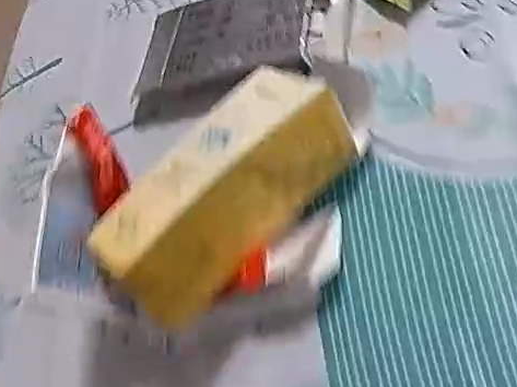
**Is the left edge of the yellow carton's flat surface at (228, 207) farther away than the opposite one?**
no

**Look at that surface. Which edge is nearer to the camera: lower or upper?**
upper

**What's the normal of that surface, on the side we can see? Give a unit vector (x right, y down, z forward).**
[0.51, 0.24, -0.82]

